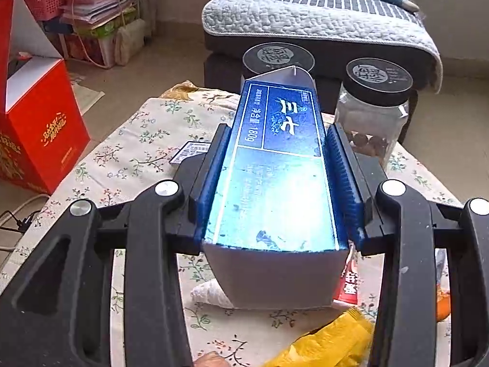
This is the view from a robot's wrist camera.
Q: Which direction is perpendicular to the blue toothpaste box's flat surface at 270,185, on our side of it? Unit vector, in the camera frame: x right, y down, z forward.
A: x=0.03, y=-0.71, z=-0.71
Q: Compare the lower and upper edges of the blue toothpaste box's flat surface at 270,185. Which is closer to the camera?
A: The lower edge
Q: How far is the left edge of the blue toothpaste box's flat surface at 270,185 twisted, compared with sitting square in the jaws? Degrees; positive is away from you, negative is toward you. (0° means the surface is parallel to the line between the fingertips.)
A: -5
